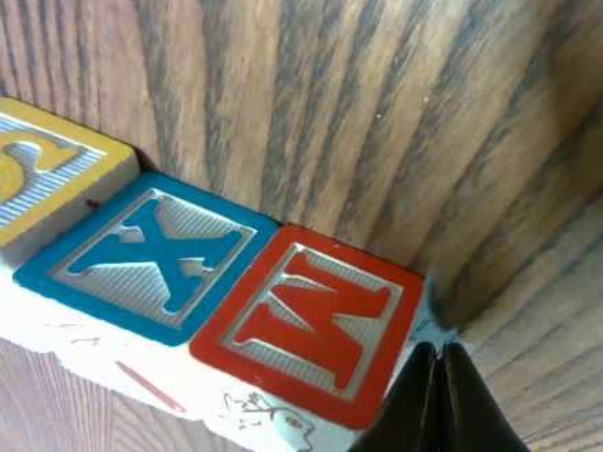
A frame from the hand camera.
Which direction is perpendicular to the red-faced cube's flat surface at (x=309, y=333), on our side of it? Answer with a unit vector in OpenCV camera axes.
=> x=-0.01, y=-0.57, z=-0.82
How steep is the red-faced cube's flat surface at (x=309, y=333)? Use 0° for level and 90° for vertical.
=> 84 deg
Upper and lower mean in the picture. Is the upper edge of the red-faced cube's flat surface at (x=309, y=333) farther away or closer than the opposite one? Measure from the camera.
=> farther away
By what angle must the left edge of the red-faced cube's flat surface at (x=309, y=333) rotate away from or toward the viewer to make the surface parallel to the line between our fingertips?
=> turn it 13 deg away from the viewer
